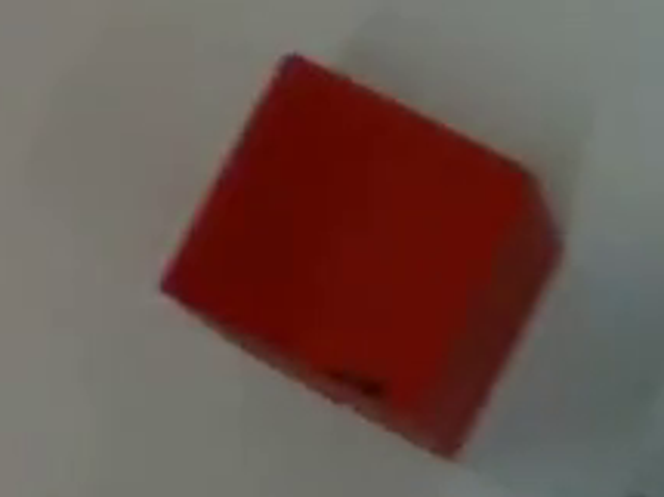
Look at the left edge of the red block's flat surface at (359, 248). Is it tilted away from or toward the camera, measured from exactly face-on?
Away from the camera
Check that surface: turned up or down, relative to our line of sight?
Up
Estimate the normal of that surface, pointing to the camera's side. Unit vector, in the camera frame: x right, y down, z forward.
(-0.19, -0.27, -0.94)
